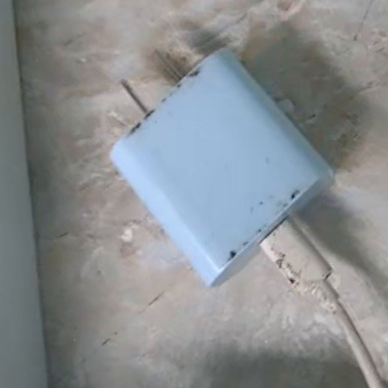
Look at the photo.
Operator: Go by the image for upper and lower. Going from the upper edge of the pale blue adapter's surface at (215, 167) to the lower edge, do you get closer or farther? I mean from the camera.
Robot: closer
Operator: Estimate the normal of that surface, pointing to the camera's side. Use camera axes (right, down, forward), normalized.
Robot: (-0.18, -0.11, -0.98)
